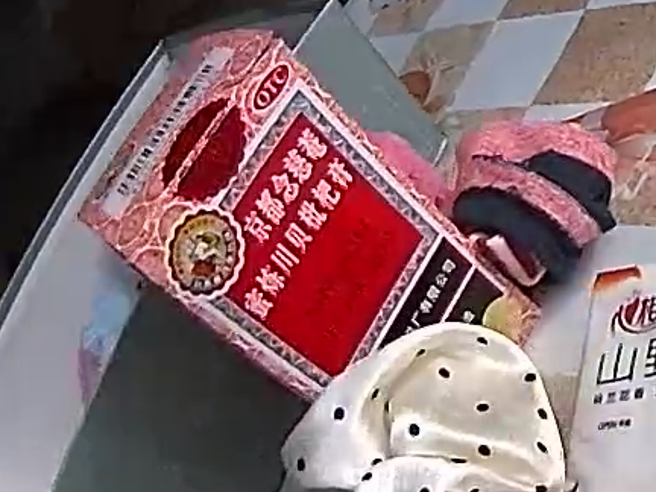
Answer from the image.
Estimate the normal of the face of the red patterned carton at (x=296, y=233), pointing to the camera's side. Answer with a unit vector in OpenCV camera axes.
(0.46, 0.17, -0.87)
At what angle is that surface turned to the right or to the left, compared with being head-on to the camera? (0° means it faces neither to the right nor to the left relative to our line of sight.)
to the right by 26°
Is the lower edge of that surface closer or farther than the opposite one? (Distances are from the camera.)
farther
